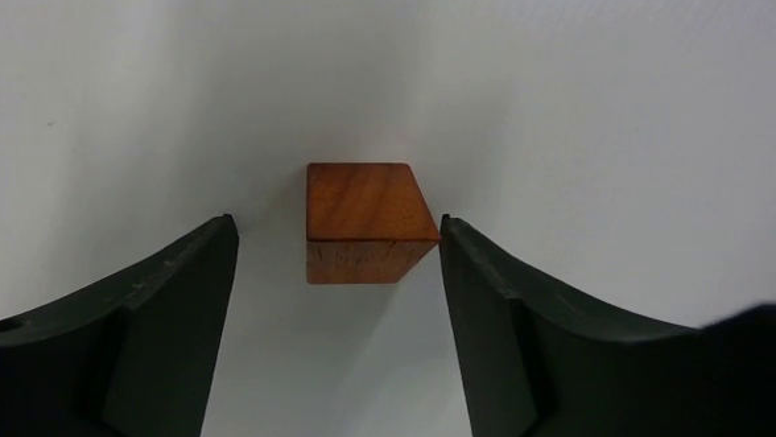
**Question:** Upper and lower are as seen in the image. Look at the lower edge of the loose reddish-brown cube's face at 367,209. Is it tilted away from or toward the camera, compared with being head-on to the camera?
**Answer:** toward

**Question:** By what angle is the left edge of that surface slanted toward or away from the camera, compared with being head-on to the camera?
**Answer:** toward by 5 degrees

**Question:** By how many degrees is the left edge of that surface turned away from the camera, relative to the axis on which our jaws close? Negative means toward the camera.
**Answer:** -3

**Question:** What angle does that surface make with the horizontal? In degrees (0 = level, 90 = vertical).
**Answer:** 83 degrees

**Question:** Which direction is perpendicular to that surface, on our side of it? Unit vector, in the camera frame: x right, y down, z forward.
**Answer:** [0.07, -0.81, -0.59]

